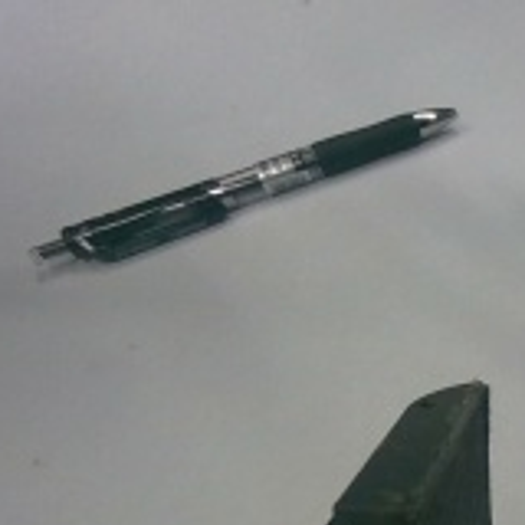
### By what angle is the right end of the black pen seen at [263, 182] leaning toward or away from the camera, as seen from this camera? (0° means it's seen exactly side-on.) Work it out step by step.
Ends: right [455, 111]; left [37, 264]
Axis, left to right (right, down, forward): [0.91, -0.42, -0.05]
Result: 0°

